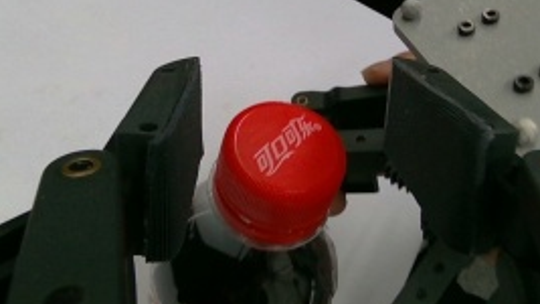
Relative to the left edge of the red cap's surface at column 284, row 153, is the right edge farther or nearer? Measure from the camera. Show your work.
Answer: Normal (right, down, forward): x=0.15, y=-0.55, z=-0.82
Result: farther
